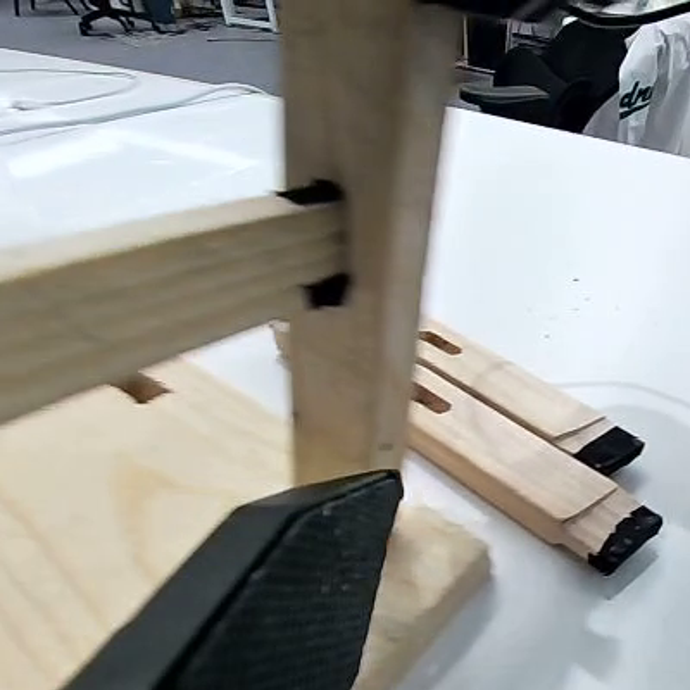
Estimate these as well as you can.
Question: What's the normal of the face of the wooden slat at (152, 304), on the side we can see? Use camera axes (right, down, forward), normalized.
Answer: (0.63, 0.33, -0.70)

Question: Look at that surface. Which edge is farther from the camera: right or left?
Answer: The right edge

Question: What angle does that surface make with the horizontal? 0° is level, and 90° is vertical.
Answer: 90 degrees

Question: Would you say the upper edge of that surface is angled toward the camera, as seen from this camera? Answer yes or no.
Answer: Yes

